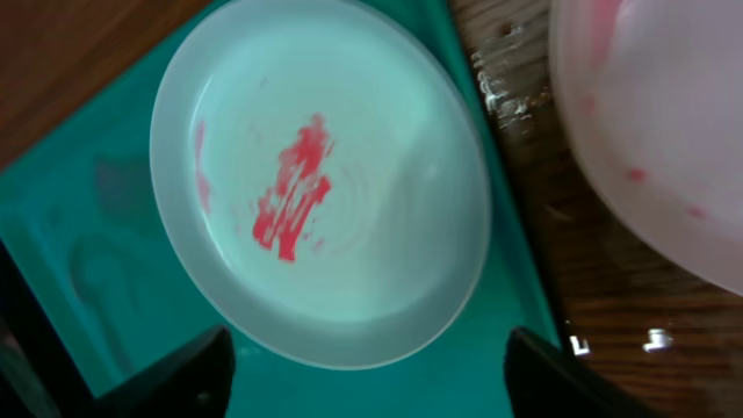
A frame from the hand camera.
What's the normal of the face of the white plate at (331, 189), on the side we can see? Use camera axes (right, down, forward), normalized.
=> (-0.37, 0.29, -0.88)
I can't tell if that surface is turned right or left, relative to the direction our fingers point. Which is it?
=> left
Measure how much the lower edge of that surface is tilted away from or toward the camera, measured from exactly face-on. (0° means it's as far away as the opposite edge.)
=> 16 degrees away
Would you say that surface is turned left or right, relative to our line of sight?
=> left
